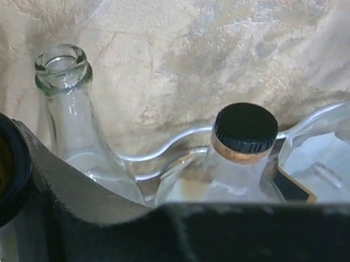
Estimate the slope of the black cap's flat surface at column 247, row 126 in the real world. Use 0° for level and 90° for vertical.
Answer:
83 degrees.
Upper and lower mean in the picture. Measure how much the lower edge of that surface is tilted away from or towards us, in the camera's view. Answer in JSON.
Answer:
{"direction": "towards", "degrees": 26}
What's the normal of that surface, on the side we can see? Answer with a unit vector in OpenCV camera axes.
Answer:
x=0.02, y=-0.42, z=-0.90
